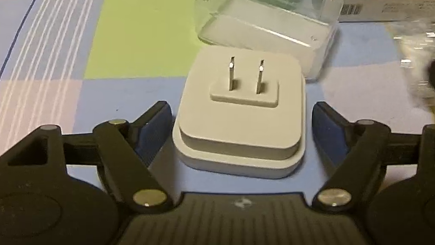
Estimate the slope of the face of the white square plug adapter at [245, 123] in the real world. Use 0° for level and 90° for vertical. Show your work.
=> Normal (right, down, forward): [-0.06, -0.46, -0.89]
Up: [-0.03, -0.45, -0.89]
Result: 2°.
